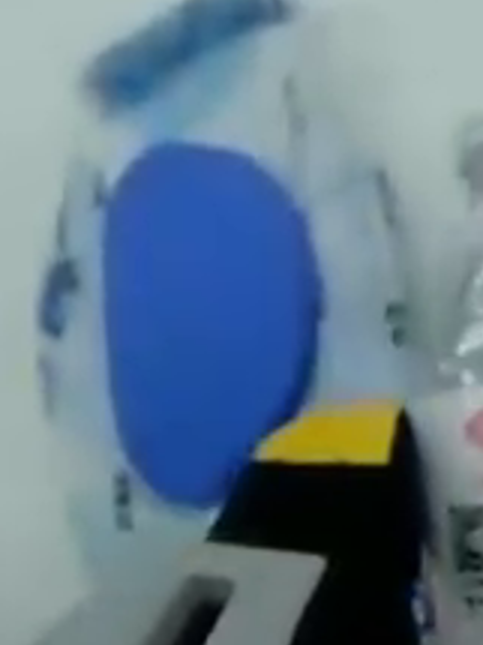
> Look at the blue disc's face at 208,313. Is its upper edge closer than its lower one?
Nope.
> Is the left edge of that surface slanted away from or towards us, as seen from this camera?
Away.
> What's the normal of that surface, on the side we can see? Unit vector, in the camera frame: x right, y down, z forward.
x=-0.52, y=-0.25, z=-0.82
